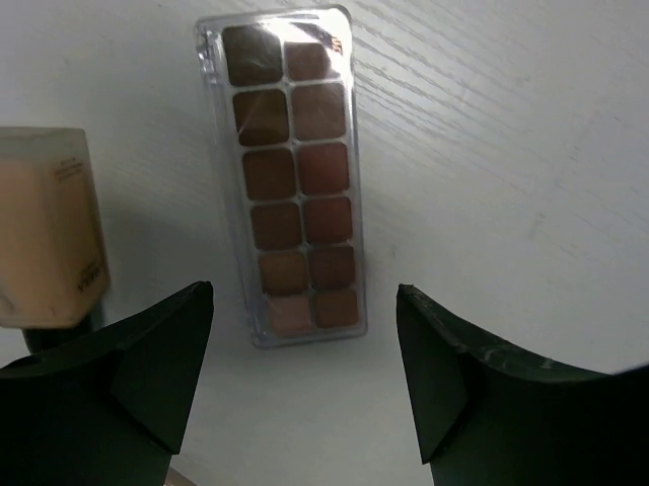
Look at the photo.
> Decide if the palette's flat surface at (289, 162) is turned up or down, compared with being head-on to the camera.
Down
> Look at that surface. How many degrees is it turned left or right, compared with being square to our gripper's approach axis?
4° right
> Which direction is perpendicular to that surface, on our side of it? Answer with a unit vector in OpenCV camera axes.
(0.07, 0.34, -0.94)
